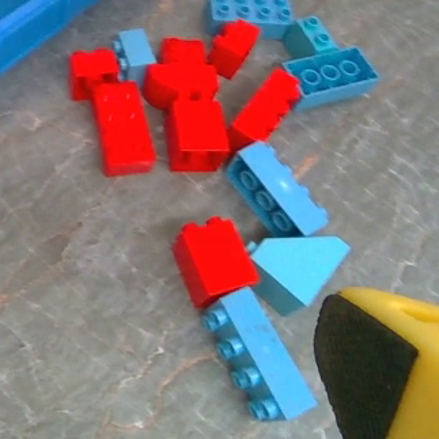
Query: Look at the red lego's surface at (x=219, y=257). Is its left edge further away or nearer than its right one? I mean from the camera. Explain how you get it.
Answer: Normal (right, down, forward): x=0.27, y=-0.37, z=-0.89
Result: Nearer.
